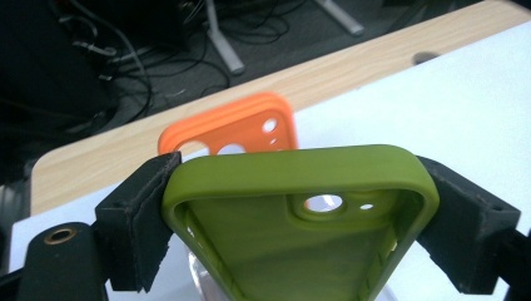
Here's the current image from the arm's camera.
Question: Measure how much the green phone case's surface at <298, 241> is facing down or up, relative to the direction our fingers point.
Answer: 22° down

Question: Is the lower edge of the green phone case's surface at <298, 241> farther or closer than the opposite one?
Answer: farther

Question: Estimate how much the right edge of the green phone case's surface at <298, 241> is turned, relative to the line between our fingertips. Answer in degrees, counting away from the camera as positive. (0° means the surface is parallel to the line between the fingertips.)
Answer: 0

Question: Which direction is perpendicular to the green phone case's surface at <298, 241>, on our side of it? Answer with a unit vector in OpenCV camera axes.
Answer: (-0.01, 0.64, -0.77)

